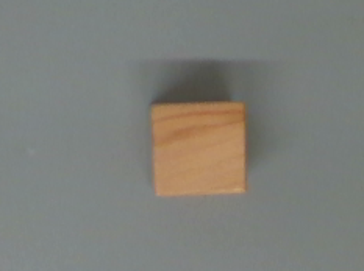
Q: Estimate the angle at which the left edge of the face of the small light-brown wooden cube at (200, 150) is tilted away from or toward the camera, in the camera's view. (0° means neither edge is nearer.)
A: 5 degrees toward the camera
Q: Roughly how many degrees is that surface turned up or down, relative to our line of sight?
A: 4 degrees down
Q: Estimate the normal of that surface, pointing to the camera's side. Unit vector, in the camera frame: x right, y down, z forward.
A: x=0.07, y=0.06, z=-1.00
